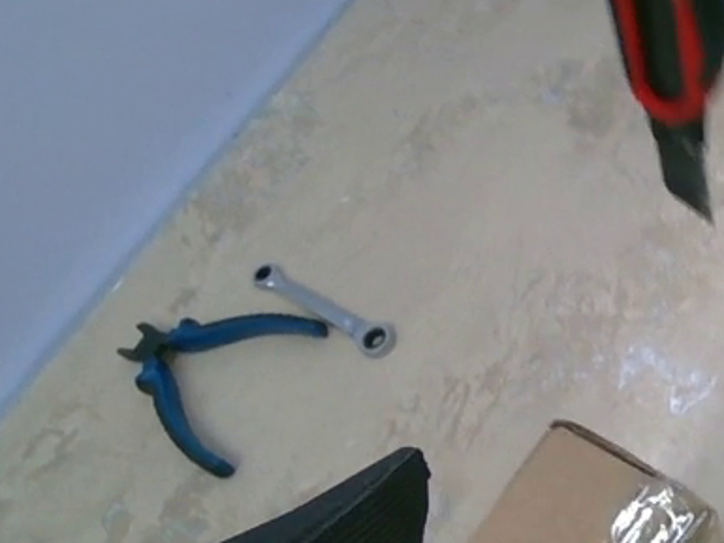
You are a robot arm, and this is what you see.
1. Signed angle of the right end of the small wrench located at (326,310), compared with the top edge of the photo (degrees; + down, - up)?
31
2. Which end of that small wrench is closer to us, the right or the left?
the right end
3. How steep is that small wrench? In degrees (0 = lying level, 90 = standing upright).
1°
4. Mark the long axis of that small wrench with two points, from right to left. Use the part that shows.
(392,349) and (256,269)
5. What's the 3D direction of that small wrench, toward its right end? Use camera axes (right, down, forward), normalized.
(0.62, 0.35, -0.70)
